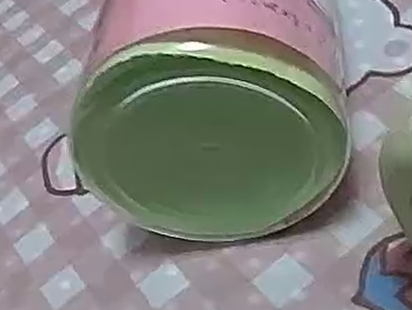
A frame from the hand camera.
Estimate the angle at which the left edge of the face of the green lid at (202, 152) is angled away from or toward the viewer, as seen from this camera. away by 6 degrees
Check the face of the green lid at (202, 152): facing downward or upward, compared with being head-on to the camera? down
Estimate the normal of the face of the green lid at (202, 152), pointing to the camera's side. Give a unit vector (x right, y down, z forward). [-0.07, 0.69, -0.72]
